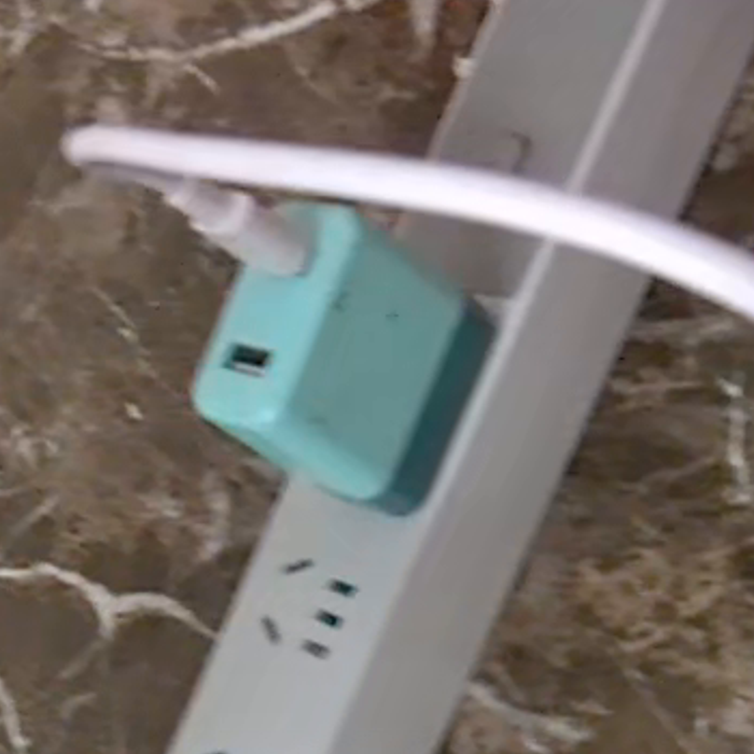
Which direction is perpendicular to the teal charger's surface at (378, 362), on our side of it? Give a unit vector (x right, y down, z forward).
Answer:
[0.66, 0.18, -0.73]
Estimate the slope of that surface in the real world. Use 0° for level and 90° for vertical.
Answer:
89 deg
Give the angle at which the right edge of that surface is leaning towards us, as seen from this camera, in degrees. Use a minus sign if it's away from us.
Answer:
-42
